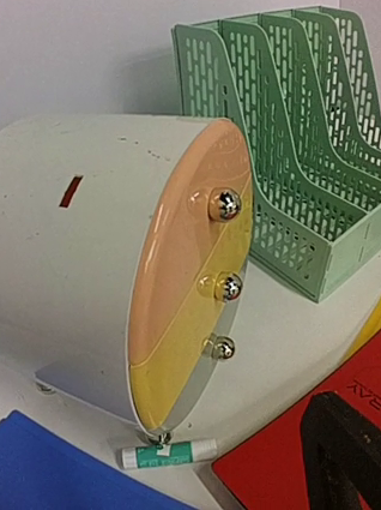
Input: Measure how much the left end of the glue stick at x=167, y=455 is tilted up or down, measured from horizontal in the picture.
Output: 7° down
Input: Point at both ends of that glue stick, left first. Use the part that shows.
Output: x=117, y=460 and x=217, y=447
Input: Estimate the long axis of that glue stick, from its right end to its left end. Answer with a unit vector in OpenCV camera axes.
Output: (-0.98, 0.15, -0.09)
